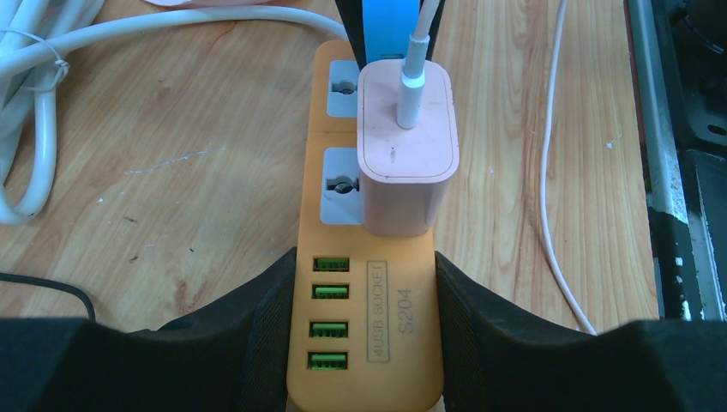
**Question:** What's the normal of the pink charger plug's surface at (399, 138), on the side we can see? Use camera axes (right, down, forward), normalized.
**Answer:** x=-0.04, y=-0.38, z=-0.92

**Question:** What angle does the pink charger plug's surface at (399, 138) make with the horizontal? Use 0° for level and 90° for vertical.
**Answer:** 9°

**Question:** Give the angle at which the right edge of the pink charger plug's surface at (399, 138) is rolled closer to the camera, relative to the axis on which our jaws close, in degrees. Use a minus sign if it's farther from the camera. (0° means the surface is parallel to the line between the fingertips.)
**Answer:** 1

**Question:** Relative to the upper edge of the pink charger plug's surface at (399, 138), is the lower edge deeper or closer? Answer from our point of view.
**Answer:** closer

